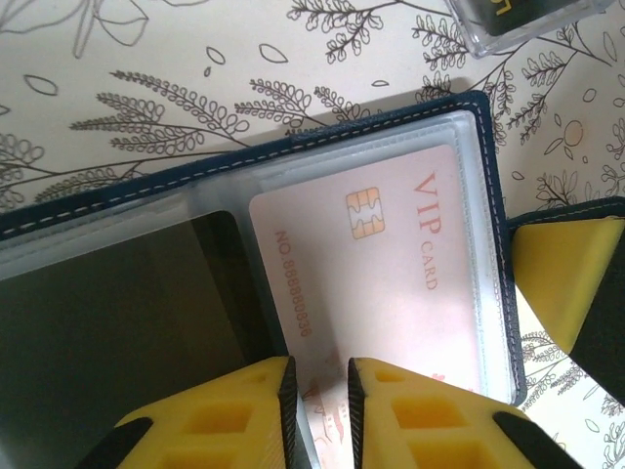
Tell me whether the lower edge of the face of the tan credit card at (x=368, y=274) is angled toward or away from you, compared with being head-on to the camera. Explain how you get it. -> Normal (right, down, forward): [0.33, 0.19, -0.93]
Result: Away from me.
